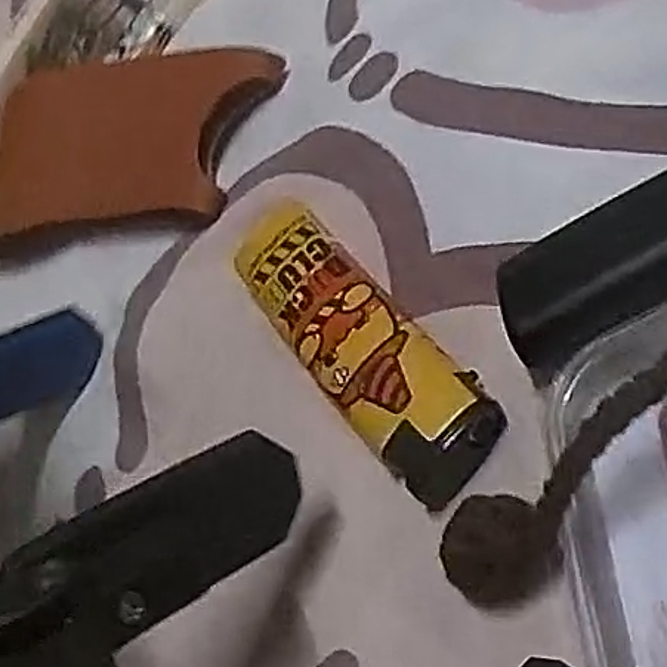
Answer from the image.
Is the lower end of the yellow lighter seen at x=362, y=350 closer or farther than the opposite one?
Closer.
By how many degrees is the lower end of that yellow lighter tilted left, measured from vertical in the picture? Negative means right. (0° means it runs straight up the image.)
-40
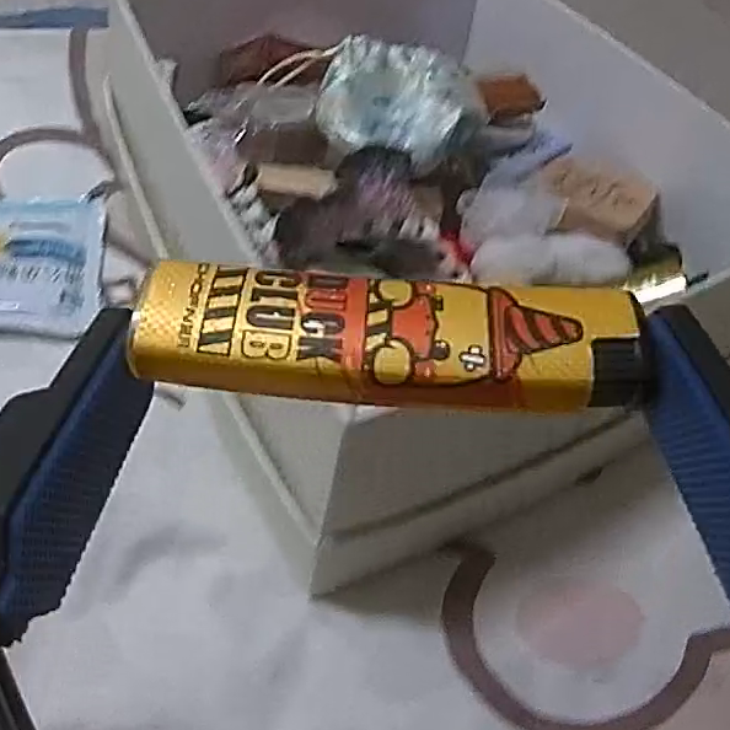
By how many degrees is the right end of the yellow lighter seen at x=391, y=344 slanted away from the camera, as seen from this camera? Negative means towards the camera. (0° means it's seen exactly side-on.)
2
